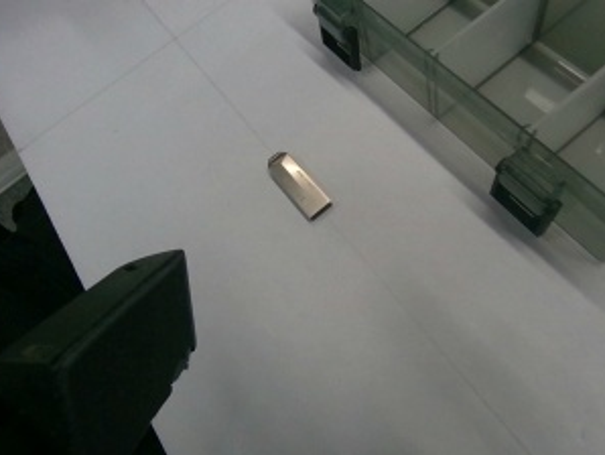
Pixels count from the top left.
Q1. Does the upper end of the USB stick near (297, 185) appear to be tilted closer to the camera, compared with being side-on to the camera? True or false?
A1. false

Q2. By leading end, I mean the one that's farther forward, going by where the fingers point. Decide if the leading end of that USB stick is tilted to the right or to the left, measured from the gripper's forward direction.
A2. left

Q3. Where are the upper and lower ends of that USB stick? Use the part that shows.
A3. (272, 155) and (321, 213)

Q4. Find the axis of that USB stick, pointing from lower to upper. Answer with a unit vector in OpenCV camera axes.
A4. [-0.55, -0.69, 0.47]

